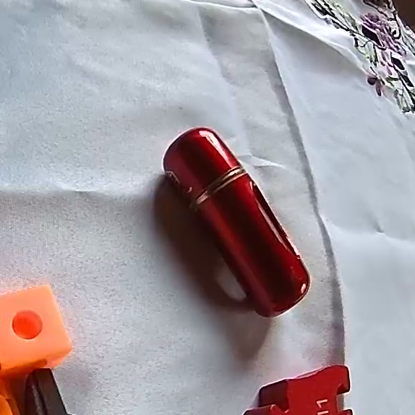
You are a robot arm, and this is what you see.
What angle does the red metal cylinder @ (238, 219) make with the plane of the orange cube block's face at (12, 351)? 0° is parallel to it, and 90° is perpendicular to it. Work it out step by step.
Ends: lower (291, 306); upper (178, 137)
Axis, upper to lower (right, down, forward): x=0.59, y=0.80, z=-0.10
Other normal: x=0.53, y=-0.48, z=-0.70
Result: 0°
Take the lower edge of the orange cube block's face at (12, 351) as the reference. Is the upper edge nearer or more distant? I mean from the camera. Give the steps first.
Normal (right, down, forward): x=0.53, y=-0.48, z=-0.70
Result: More distant
